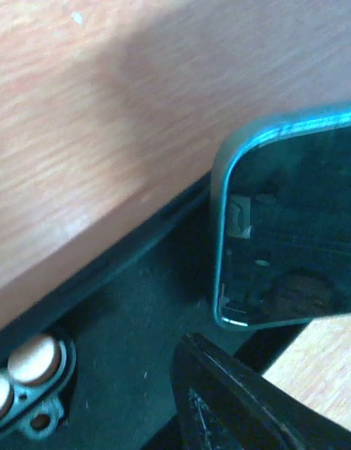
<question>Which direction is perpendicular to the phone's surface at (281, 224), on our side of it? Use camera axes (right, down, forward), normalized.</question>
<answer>x=0.10, y=0.62, z=-0.78</answer>
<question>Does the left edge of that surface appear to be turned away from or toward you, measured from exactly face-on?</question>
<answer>toward</answer>
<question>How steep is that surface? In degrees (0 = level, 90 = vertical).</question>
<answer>46°</answer>
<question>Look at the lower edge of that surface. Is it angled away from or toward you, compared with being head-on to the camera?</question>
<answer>away</answer>
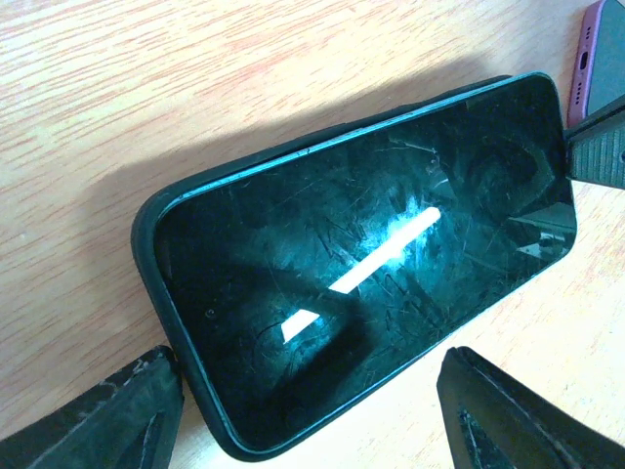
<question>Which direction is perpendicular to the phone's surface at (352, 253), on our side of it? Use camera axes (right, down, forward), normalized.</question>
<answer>x=0.41, y=0.06, z=-0.91</answer>
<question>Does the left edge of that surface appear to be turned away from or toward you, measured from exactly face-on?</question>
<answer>toward</answer>
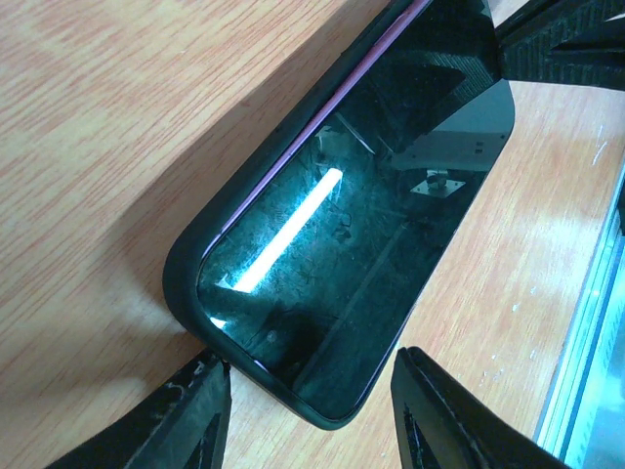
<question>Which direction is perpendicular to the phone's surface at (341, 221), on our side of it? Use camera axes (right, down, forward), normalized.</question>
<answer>x=0.63, y=0.06, z=-0.77</answer>
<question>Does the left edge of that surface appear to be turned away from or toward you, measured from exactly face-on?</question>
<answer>toward</answer>
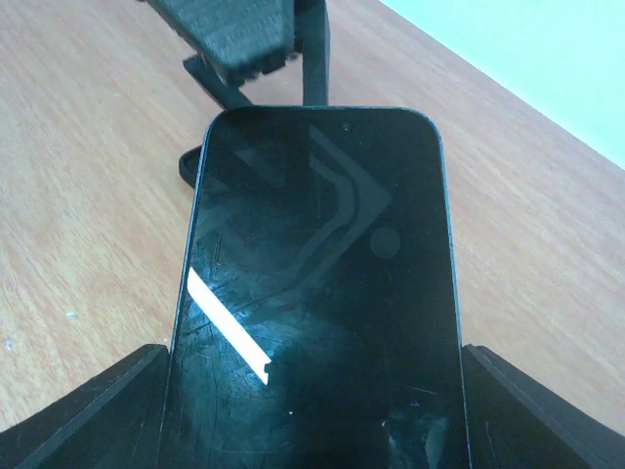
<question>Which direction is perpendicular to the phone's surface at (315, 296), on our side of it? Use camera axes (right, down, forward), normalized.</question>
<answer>x=-0.01, y=-0.32, z=-0.95</answer>
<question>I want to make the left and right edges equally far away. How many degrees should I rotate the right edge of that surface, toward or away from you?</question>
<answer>0°</answer>
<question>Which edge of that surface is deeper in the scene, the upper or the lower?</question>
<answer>upper</answer>
